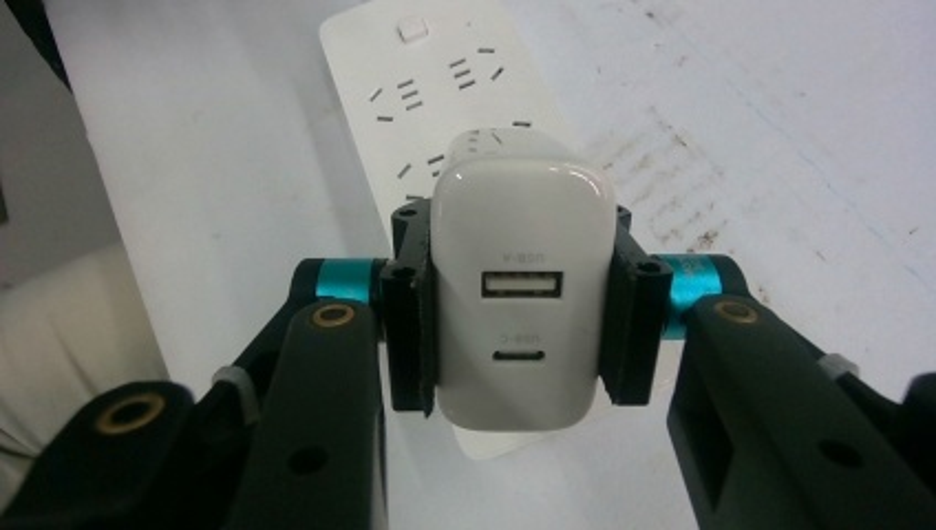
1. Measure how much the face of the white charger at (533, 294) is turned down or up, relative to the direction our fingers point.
0°
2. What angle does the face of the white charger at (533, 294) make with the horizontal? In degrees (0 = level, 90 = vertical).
36°
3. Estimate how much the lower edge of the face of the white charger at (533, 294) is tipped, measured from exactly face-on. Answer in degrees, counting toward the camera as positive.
-22
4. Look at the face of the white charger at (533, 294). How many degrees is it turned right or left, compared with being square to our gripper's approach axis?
Right by 1°
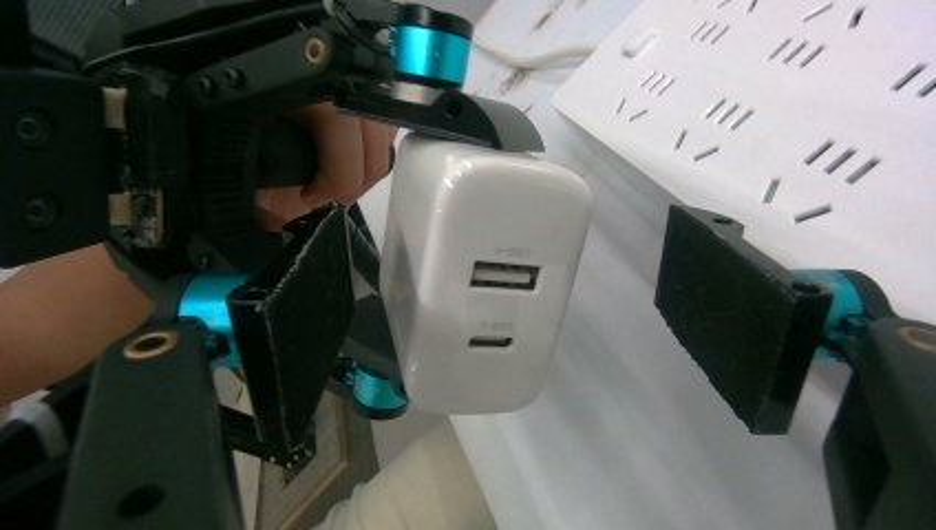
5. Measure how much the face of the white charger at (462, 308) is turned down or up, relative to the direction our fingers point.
Down by 3°
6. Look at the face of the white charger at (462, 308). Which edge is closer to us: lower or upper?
Upper
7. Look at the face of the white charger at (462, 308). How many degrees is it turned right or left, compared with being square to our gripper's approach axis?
Right by 7°
